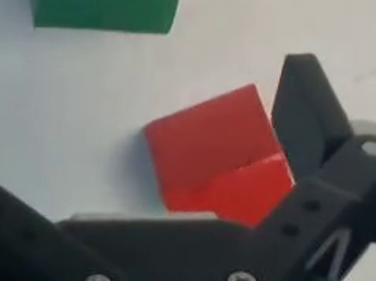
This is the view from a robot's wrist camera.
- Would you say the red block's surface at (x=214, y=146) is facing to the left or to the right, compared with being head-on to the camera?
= to the left
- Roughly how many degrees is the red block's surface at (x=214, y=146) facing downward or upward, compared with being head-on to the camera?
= 46° upward
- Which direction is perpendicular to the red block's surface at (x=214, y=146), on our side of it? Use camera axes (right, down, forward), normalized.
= (-0.29, -0.70, -0.66)
